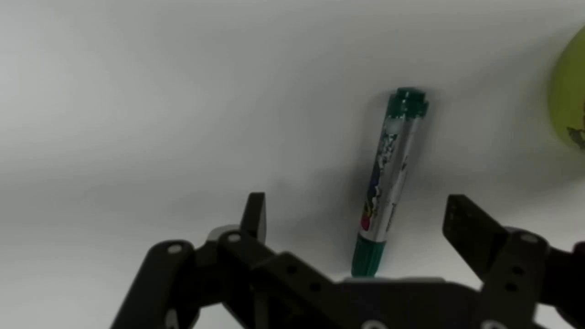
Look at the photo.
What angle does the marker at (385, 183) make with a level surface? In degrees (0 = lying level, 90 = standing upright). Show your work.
Ends: upper (409, 87); lower (362, 279)
Axis, lower to upper (right, down, forward): (0.12, -0.92, -0.36)
Up: (-0.03, 0.36, -0.93)
Result: 0 deg
